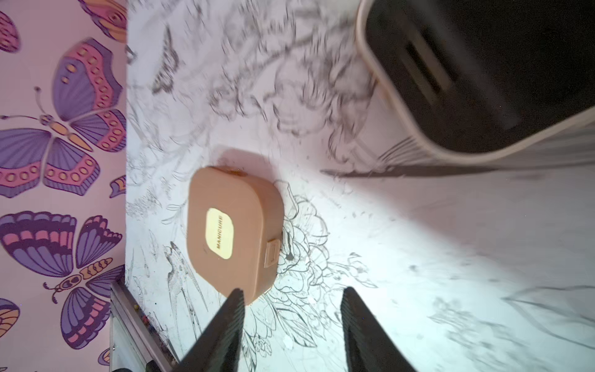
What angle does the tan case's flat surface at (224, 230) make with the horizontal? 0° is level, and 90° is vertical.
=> 1 degree.
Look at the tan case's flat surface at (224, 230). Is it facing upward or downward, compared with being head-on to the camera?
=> Down.
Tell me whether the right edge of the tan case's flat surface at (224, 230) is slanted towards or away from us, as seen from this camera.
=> Towards.
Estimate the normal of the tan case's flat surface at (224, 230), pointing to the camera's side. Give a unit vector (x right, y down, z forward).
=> [-0.54, 0.09, -0.83]
